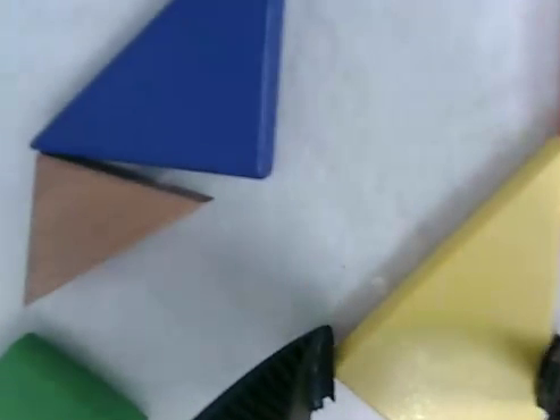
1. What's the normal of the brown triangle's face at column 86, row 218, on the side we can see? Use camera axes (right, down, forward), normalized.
[-0.16, 0.27, -0.95]
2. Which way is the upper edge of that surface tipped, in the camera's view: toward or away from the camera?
Toward.
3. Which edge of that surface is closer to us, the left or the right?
Right.
